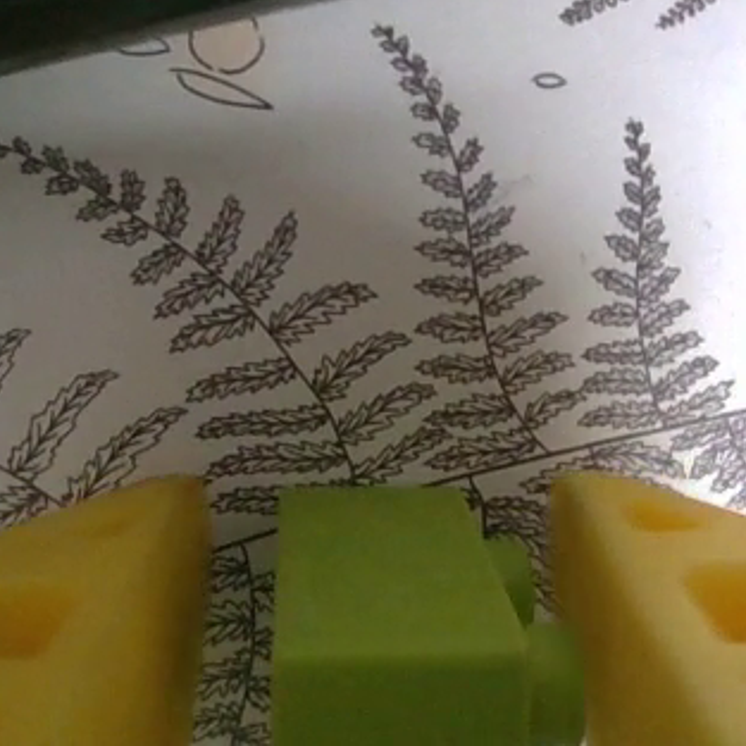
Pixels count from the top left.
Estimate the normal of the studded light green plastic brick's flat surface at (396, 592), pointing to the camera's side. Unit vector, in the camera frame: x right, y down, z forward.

(-0.03, -0.96, -0.29)

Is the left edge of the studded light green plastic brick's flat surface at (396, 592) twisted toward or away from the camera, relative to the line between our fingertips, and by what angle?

1° away.

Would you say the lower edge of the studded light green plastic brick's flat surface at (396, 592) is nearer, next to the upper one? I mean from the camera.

Yes.

